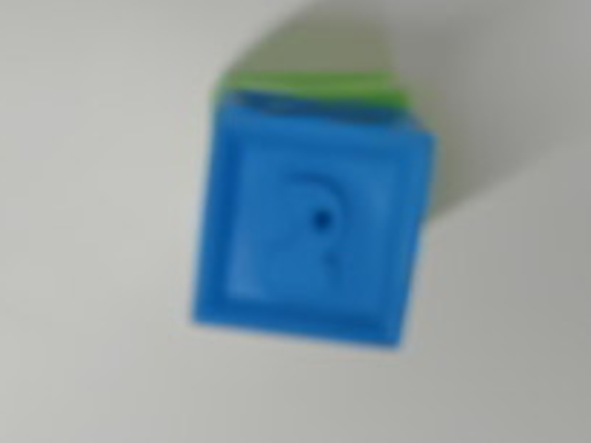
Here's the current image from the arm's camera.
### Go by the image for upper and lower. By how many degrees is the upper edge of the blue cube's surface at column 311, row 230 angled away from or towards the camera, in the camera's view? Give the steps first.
Normal (right, down, forward): x=0.01, y=0.16, z=-0.99
Result: 10 degrees towards.

